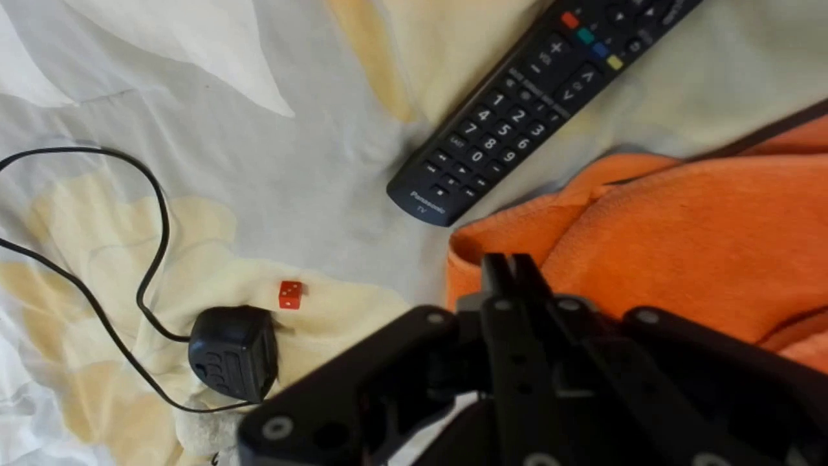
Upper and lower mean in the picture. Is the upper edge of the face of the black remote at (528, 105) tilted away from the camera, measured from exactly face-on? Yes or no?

No

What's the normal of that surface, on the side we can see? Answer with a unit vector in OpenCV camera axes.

x=-0.01, y=0.70, z=-0.72

